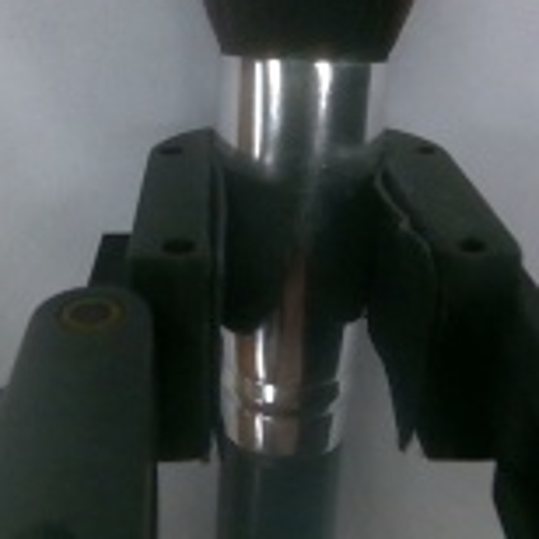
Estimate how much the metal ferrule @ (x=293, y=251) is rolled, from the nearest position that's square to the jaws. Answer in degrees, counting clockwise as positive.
1
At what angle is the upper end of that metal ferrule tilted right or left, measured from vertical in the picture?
3 degrees right
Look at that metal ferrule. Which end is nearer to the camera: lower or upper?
The upper end
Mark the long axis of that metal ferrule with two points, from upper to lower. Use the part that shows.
(x=303, y=59) and (x=282, y=455)
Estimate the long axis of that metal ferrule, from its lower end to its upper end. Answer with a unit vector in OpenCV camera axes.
(0.05, -0.93, -0.35)
